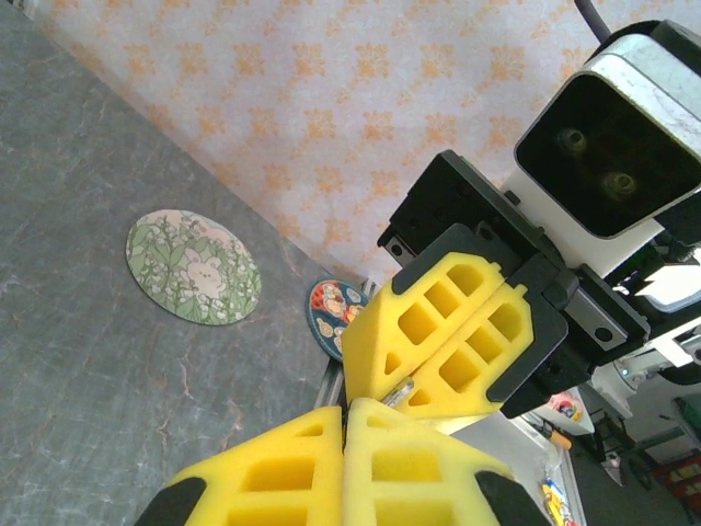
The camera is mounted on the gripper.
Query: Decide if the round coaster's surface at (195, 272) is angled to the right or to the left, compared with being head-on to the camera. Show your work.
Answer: Normal (right, down, forward): (0.64, -0.58, -0.51)
Result: right
